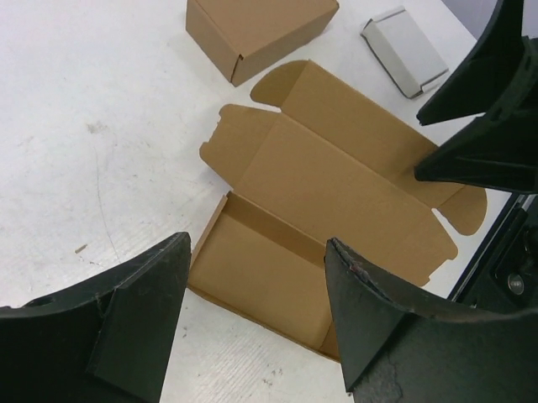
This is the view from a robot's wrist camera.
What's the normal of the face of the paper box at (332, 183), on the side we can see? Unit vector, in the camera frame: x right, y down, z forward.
[-0.17, 0.43, -0.89]
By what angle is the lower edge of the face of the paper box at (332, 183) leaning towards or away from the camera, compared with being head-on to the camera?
23° away from the camera
